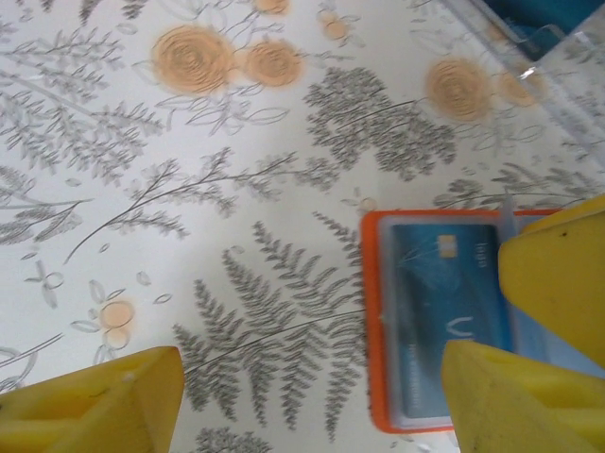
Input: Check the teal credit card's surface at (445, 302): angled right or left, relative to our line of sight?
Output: Right
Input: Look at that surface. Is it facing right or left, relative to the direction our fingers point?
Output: Right
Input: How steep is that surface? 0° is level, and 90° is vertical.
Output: 3°
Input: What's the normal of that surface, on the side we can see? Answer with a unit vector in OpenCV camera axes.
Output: [0.09, -0.22, -0.97]
